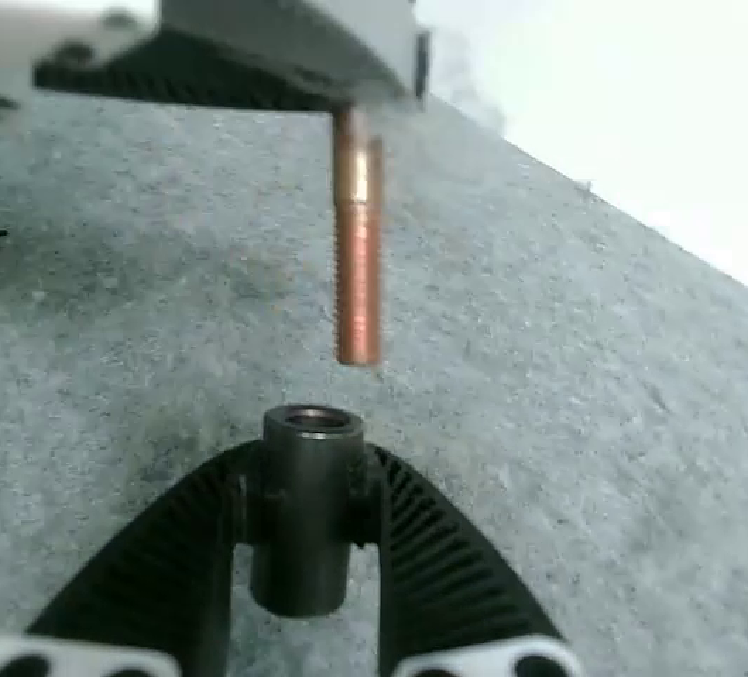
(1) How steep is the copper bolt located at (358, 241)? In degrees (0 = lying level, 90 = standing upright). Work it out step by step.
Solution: Ends: upper (357, 108); lower (359, 364)
Axis, lower to upper (right, down, forward): [-0.01, -0.99, 0.12]
Up: [0.26, -0.71, -0.66]
Result: 38°
